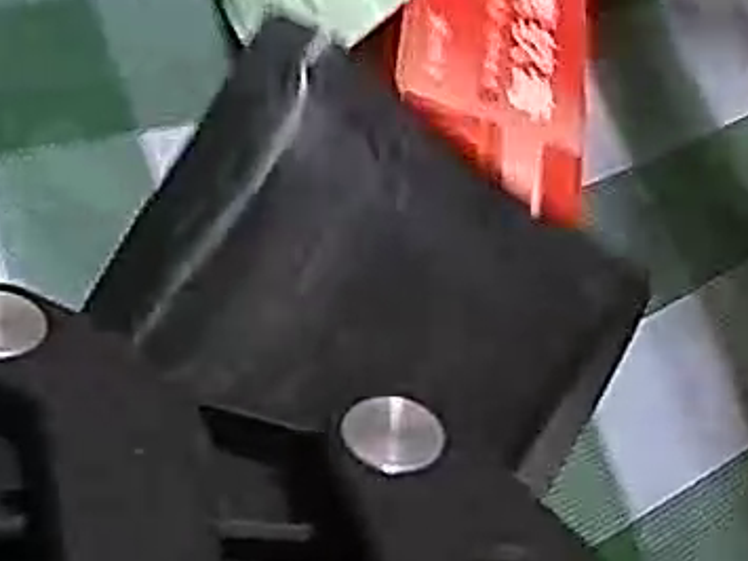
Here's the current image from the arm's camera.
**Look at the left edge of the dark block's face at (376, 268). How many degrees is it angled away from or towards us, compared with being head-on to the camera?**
23 deg towards

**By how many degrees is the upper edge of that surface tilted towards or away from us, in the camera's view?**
5 deg away

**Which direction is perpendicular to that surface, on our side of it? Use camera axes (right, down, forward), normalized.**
(0.38, -0.07, -0.92)

